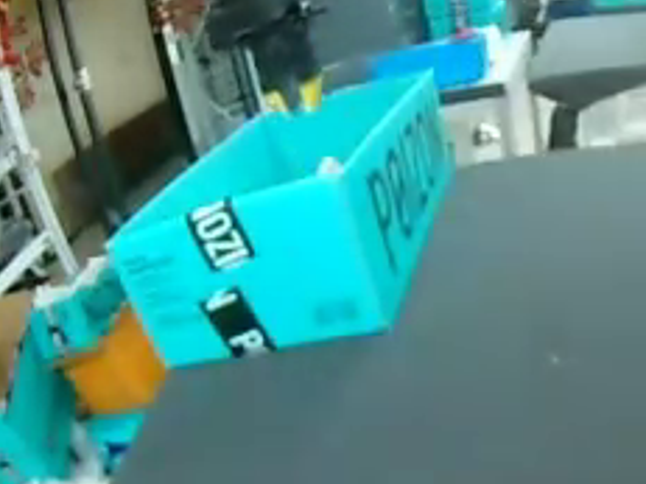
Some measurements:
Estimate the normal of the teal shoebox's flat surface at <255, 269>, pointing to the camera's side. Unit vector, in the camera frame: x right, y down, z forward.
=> x=-0.31, y=0.47, z=-0.83
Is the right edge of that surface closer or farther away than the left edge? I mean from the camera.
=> Closer.
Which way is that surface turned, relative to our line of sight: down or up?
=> Down.
